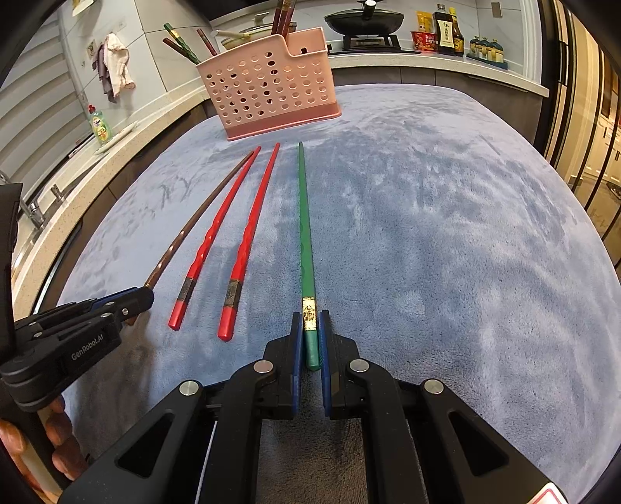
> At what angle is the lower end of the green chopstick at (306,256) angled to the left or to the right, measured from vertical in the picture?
Right by 3 degrees.
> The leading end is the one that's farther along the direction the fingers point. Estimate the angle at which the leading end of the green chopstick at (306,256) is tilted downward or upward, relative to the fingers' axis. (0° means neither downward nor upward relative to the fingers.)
Up by 36 degrees.
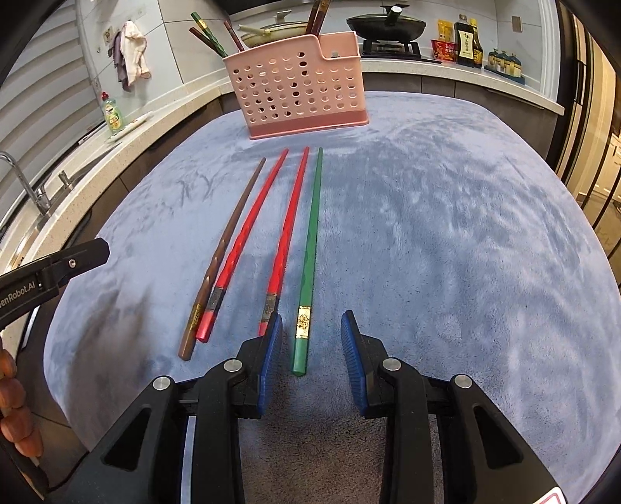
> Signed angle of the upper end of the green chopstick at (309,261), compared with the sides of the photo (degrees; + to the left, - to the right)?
-6
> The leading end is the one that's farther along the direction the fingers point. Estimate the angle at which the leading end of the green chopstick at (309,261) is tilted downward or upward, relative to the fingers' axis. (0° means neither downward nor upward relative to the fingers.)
Up by 37 degrees.
